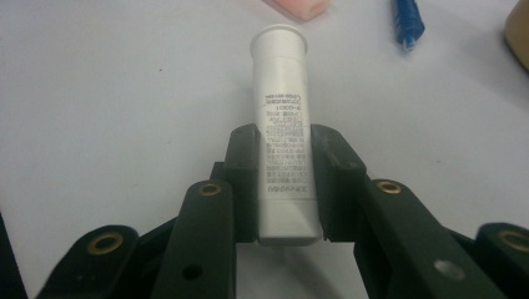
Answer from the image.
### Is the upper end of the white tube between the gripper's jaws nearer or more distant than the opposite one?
More distant.

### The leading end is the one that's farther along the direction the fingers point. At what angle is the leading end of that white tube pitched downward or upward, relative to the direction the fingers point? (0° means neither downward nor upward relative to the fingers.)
50 degrees up.

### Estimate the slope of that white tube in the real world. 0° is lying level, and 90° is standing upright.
9 degrees.

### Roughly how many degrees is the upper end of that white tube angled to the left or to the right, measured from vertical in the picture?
3 degrees left.

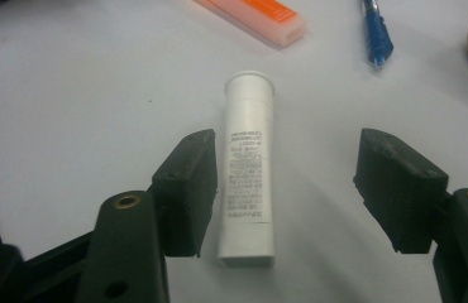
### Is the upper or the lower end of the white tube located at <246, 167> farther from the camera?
Upper.

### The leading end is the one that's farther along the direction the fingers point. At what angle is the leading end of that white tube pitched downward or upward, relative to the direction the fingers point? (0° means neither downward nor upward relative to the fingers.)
40 degrees up.

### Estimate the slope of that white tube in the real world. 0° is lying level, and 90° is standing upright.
3 degrees.

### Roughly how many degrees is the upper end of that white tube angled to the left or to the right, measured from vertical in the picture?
0 degrees.

